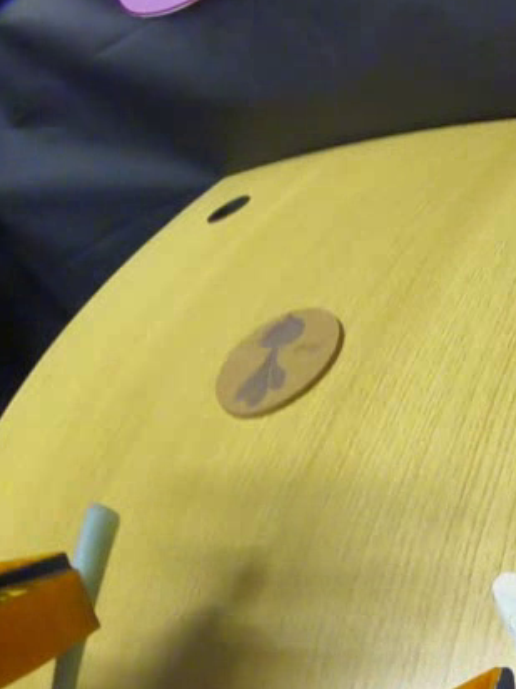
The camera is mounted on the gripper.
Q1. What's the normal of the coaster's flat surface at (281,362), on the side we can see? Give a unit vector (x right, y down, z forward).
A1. x=-0.55, y=-0.65, z=-0.53

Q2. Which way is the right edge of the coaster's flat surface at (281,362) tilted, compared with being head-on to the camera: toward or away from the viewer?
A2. toward the viewer

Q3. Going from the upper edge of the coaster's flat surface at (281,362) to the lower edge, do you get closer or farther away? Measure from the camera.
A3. closer

